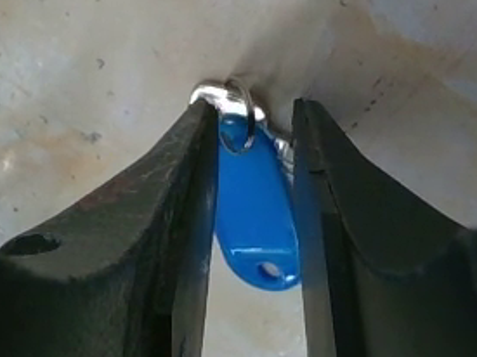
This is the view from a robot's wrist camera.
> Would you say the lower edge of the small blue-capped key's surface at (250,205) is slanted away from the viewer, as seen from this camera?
Yes
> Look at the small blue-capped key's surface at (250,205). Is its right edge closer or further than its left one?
Closer
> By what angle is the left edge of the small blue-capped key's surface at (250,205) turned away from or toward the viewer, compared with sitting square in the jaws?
Away by 20°
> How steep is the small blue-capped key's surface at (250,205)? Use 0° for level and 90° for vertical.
1°
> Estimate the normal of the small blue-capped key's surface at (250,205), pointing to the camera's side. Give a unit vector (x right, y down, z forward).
[-0.38, 0.53, -0.76]
